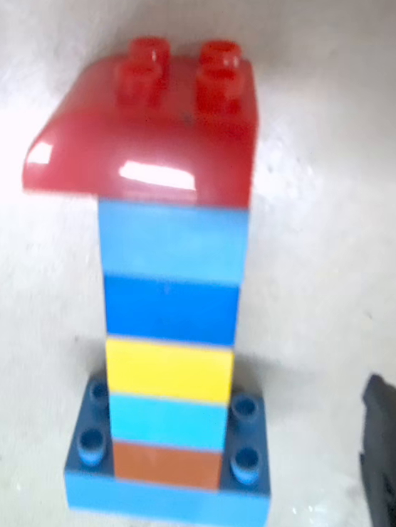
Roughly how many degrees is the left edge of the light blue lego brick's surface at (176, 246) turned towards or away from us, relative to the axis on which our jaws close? 5° away from us
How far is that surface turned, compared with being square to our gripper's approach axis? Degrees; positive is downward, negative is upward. 2
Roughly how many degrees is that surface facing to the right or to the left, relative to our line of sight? 6° to the left
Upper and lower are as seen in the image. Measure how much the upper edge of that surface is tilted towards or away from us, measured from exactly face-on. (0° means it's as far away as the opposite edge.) 39° towards us
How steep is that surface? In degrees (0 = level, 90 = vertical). 1°
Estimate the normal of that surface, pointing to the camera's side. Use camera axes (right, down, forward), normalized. (-0.05, 0.65, -0.75)
